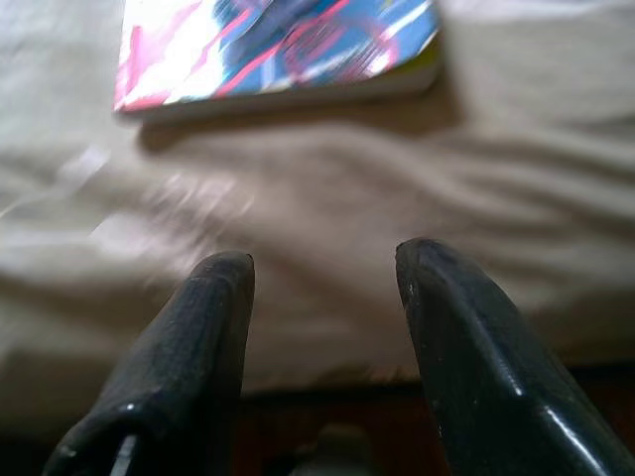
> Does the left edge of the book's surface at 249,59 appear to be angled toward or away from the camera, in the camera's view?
away from the camera
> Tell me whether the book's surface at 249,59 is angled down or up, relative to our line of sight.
up
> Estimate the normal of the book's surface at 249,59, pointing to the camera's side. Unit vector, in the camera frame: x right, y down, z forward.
x=-0.16, y=-0.30, z=-0.94
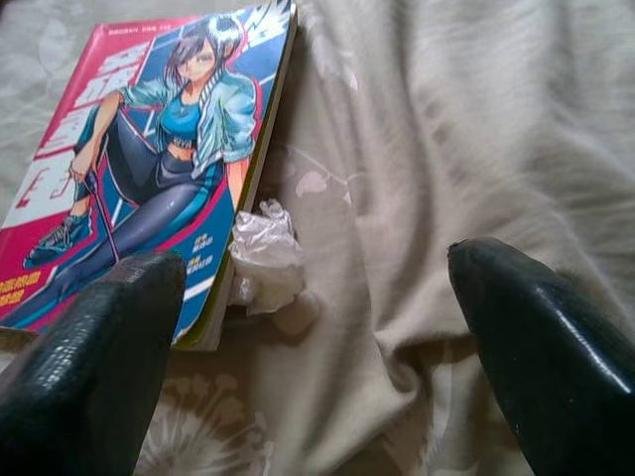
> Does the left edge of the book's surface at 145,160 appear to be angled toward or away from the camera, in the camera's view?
away from the camera
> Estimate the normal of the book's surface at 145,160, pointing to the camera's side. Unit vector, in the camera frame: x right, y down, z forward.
x=-0.25, y=-0.37, z=-0.90
